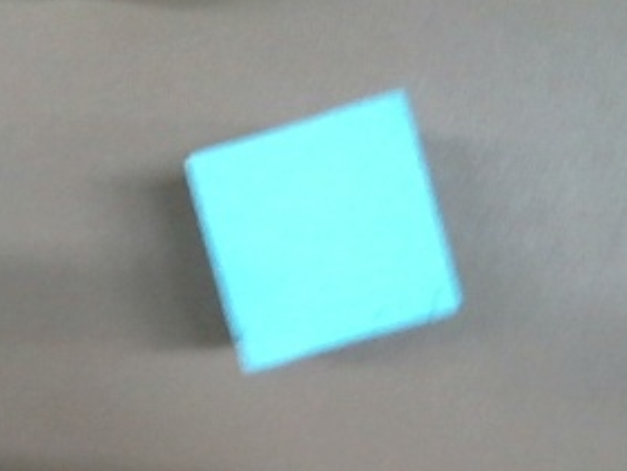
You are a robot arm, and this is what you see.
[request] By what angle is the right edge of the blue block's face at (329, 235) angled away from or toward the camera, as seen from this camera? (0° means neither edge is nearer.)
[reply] away by 7 deg
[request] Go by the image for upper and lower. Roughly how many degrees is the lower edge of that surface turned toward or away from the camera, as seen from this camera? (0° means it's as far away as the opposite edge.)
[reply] 0 deg
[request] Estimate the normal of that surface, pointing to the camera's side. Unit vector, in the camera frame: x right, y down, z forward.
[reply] (0.10, -0.01, -0.99)
